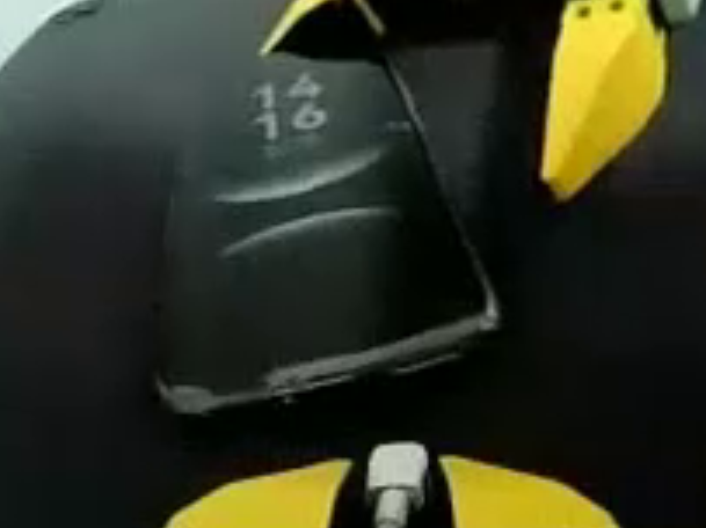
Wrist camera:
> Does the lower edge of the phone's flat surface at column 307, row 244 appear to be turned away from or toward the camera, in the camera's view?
Toward the camera
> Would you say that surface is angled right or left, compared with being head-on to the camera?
Left
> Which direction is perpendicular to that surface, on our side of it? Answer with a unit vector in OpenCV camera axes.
(-0.23, -0.73, -0.64)
